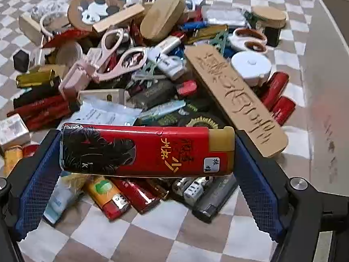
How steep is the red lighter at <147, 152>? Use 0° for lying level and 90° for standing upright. 7°
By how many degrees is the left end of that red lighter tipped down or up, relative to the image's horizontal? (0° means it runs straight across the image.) up by 2°
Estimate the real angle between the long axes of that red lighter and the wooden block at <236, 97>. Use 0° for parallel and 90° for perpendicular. 70°
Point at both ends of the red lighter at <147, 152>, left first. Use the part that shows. <60, 146> and <234, 151>
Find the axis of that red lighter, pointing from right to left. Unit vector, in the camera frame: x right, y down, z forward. x=-0.99, y=-0.02, z=-0.13
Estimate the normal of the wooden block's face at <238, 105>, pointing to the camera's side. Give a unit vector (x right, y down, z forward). x=0.04, y=-0.57, z=-0.82
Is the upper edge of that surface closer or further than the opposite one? further
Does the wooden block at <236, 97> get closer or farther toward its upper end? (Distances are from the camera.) farther
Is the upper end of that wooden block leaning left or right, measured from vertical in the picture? left
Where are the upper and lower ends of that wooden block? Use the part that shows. <190, 42> and <278, 153>
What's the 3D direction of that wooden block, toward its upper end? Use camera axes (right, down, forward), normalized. x=-0.40, y=-0.76, z=0.50
